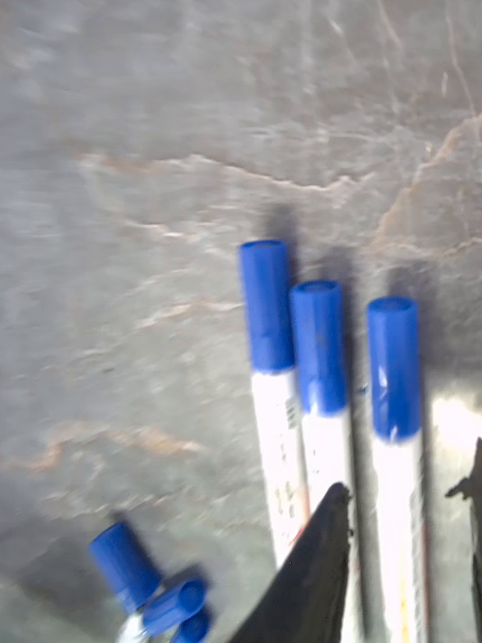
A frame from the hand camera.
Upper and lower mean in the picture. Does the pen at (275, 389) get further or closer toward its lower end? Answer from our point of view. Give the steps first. Ends: lower (292, 561); upper (260, 240)
Axis, upper to lower (right, down, forward): x=0.12, y=0.95, z=0.30
Result: further
